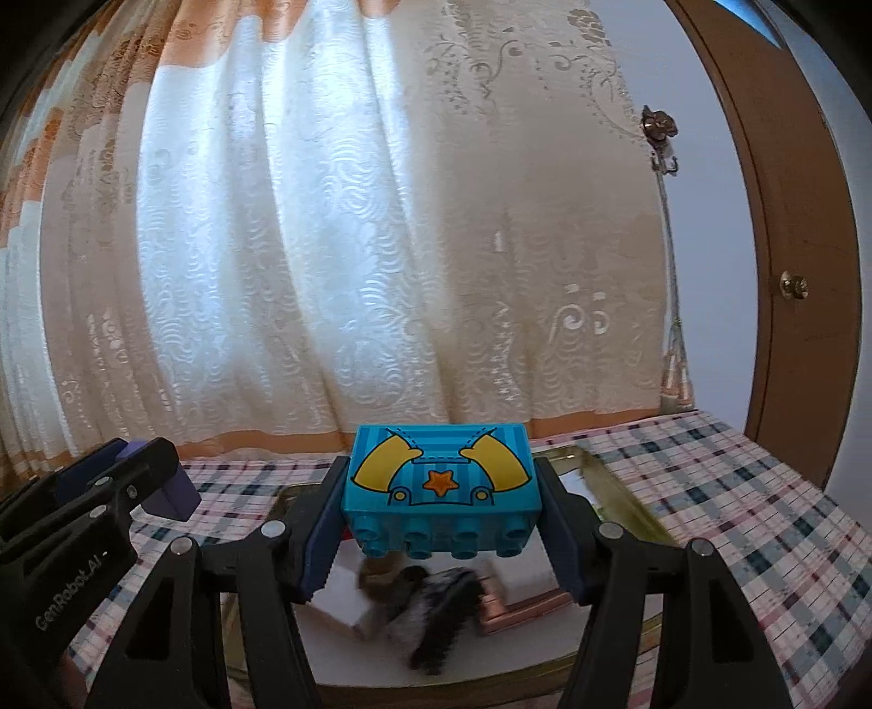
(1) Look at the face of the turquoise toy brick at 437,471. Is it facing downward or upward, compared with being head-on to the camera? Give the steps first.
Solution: Normal (right, down, forward): x=-0.04, y=-0.83, z=-0.55
Result: upward
